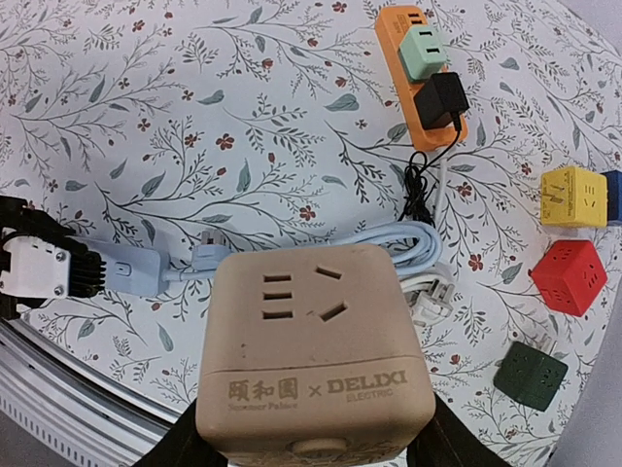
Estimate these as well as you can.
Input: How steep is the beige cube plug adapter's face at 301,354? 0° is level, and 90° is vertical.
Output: 49 deg.
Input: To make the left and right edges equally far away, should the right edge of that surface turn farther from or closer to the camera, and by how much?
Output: Turn it farther from the camera by 5 deg.
